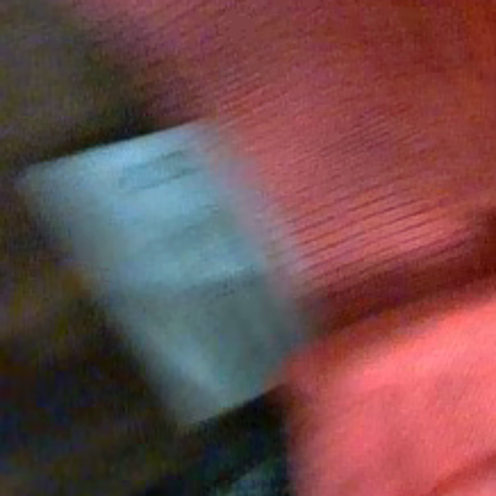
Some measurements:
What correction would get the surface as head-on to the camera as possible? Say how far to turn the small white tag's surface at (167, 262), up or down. Turn it 21° up
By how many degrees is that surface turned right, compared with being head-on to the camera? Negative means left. 2
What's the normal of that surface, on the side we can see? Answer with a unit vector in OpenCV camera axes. x=0.10, y=0.35, z=-0.93
